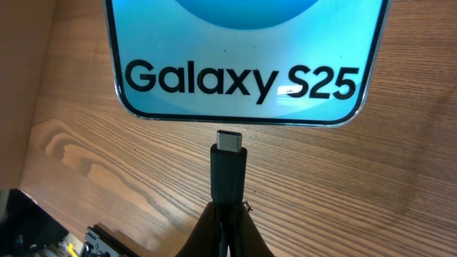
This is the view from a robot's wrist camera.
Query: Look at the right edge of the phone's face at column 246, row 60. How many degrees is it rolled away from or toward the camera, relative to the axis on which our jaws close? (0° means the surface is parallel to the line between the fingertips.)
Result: Toward by 4 degrees.
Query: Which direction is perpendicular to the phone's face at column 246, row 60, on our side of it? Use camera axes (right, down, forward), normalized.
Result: (-0.07, 0.28, -0.96)
